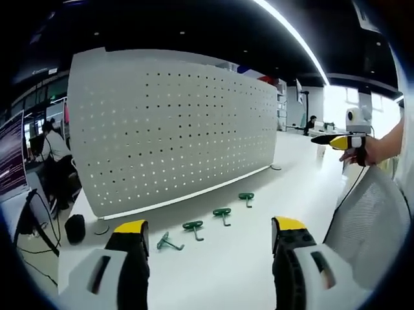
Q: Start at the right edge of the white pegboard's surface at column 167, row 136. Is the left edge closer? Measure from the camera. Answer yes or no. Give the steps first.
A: Normal (right, down, forward): (0.54, 0.24, -0.81)
Result: Yes.
